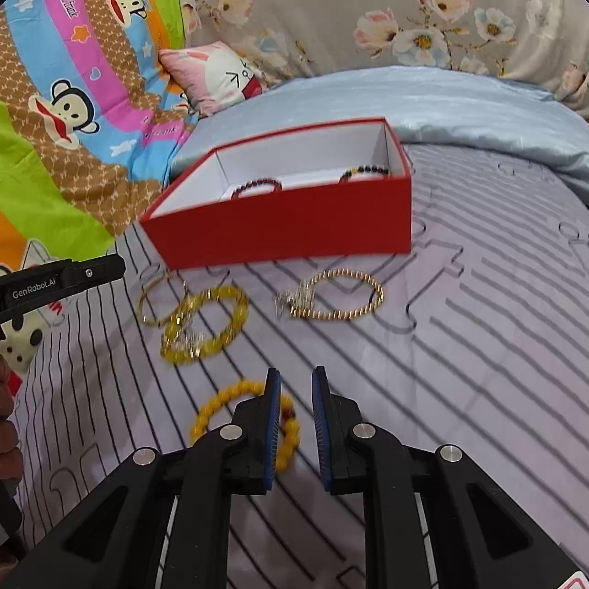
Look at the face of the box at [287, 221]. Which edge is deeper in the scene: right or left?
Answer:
the left edge
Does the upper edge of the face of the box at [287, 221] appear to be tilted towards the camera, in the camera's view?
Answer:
yes
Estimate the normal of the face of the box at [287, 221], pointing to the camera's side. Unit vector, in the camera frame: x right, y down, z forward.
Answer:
(-0.16, 0.77, -0.62)
